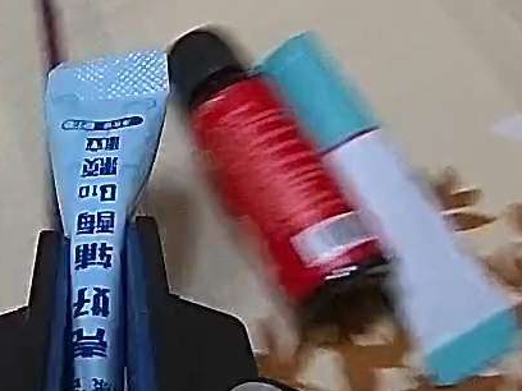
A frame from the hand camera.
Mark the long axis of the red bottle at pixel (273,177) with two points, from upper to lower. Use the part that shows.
(181,37) and (362,318)

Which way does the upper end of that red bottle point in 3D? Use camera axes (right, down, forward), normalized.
x=-0.47, y=-0.75, z=0.46

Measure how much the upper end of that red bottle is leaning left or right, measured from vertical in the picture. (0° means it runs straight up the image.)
Left by 33 degrees.

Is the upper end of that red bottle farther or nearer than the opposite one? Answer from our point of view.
Farther.

